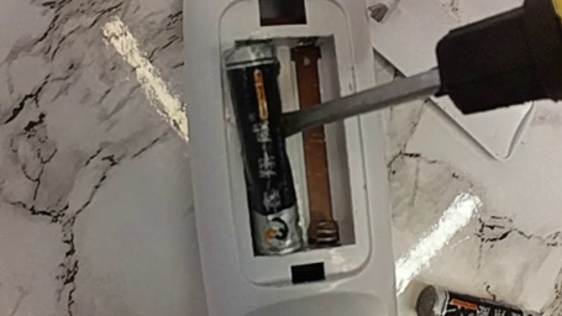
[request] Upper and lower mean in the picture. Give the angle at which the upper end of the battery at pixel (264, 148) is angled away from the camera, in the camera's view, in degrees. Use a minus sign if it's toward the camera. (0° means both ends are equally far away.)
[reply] 5
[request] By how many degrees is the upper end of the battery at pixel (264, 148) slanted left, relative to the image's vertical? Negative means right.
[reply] 11
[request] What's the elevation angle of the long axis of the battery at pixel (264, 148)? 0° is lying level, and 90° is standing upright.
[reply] 0°
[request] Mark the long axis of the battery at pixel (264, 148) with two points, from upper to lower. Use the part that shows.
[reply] (244, 42) and (285, 254)
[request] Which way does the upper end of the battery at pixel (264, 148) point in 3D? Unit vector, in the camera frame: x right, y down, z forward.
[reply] x=-0.20, y=-0.98, z=0.05
